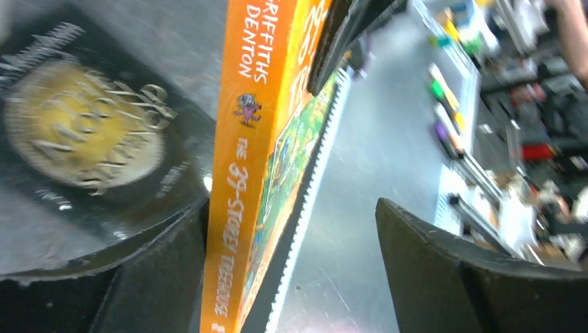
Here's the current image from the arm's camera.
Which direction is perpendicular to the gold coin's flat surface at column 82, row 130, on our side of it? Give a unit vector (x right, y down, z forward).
(0.62, -0.08, -0.78)
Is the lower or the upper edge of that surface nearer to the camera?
the lower edge
